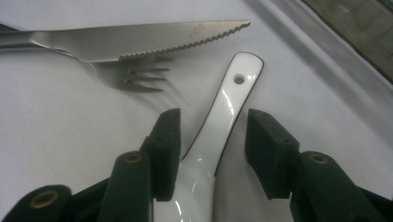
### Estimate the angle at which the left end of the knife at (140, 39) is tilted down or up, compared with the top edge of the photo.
4° down

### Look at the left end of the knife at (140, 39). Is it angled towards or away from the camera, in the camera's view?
away

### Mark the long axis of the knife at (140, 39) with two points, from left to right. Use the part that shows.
(0, 49) and (249, 30)

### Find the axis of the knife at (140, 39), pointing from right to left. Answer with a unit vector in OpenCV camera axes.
(-0.98, 0.01, 0.18)

